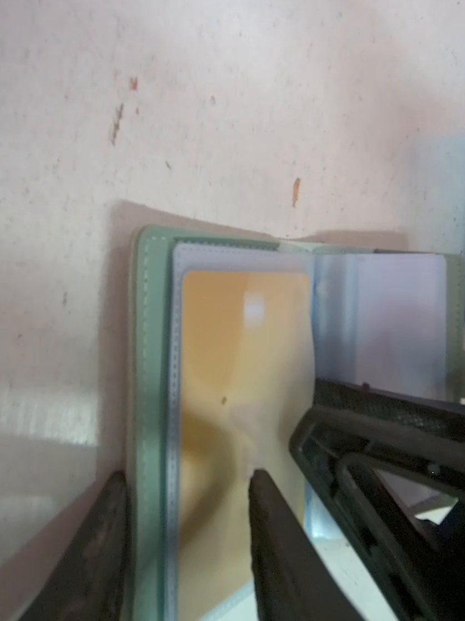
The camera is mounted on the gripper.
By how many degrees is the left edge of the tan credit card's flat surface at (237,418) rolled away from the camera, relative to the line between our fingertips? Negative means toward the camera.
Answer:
-34
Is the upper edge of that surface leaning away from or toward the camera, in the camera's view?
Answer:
toward
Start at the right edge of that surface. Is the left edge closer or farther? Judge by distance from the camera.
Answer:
closer
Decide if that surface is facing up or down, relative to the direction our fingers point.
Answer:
up
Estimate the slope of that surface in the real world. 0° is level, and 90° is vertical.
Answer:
0°
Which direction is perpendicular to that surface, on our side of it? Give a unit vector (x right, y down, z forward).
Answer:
[0.66, 0.11, -0.75]
